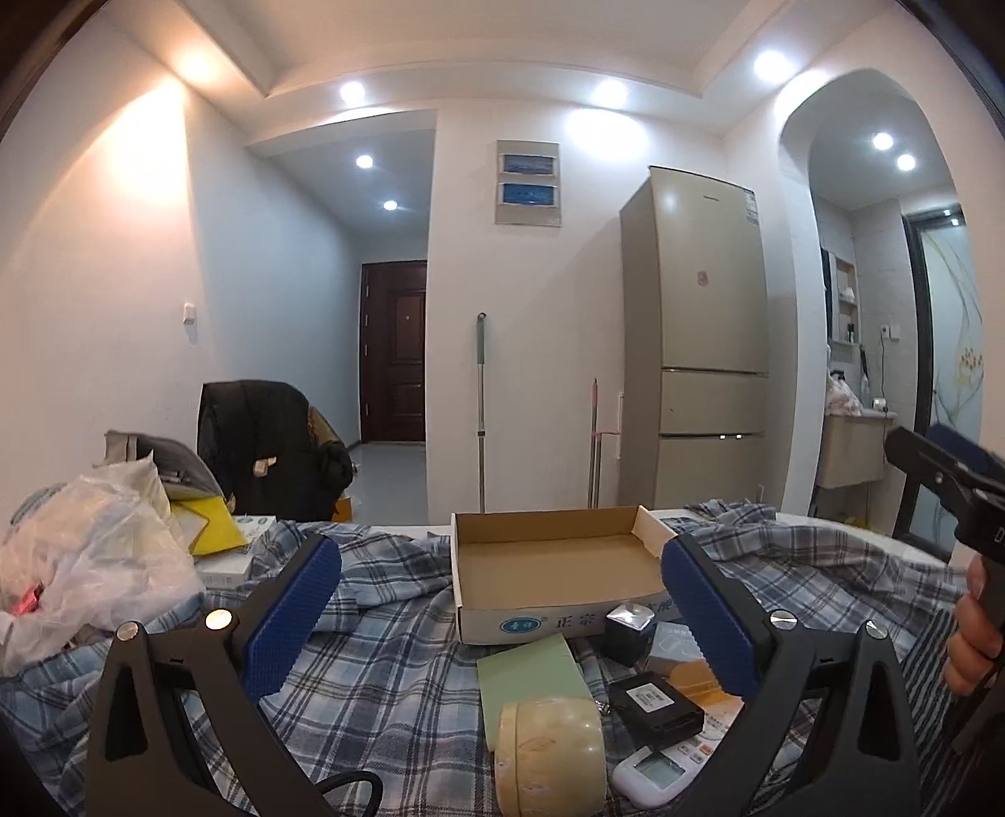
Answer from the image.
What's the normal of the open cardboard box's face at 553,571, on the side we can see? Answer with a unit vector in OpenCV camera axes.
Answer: x=0.04, y=-0.99, z=-0.15
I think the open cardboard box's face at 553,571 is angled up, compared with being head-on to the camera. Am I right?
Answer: Yes.
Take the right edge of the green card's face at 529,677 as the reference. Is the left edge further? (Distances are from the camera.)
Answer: Yes.
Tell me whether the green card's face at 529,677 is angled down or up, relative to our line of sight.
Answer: Up.
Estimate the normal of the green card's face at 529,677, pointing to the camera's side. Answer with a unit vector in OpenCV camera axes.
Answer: x=-0.31, y=-0.95, z=-0.06
